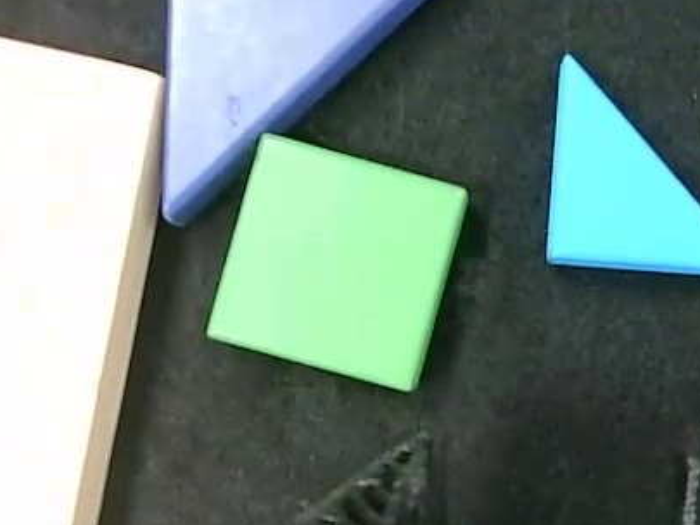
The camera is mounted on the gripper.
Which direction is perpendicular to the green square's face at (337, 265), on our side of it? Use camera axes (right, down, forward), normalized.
x=-0.17, y=-0.10, z=-0.98
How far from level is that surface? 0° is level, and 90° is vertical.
1 degree.
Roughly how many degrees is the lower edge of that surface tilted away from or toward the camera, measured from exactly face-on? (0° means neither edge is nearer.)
6 degrees toward the camera.
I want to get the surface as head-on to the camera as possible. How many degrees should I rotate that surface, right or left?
Turn it 11 degrees right.
